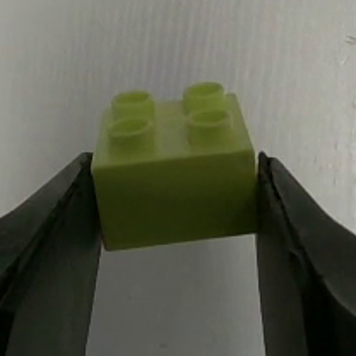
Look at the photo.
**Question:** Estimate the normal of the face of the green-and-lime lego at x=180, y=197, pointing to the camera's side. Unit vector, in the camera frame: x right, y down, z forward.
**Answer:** x=0.04, y=0.49, z=-0.87

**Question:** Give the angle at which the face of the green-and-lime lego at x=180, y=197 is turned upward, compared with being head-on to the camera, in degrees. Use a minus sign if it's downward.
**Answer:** -31

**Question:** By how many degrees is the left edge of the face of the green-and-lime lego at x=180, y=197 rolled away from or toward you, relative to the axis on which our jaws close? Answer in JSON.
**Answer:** {"direction": "toward", "degrees": 5}

